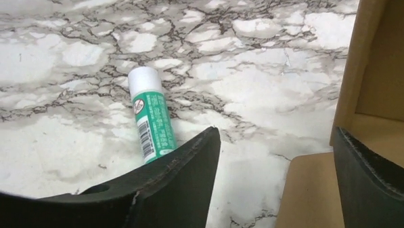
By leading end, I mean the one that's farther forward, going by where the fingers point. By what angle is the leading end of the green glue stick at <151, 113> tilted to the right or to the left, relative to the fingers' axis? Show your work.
Ends: upper <139, 66>; lower <163, 158>
Axis, lower to upper (right, down, forward): x=-0.28, y=-0.83, z=0.49
Fingers: x=0.17, y=-0.80, z=0.57
Result: left by 25°
